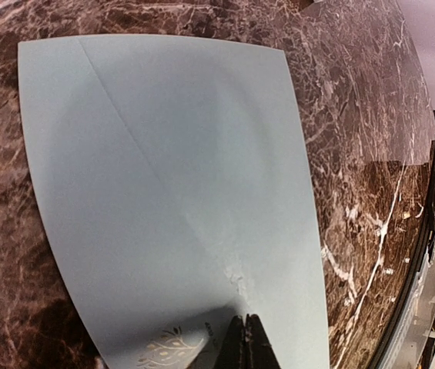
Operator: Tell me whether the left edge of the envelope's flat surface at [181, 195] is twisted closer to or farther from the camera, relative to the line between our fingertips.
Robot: closer
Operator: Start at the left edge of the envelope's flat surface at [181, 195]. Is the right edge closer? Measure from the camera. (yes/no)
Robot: no
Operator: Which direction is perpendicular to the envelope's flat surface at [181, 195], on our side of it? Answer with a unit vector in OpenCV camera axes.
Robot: [0.57, -0.02, -0.82]
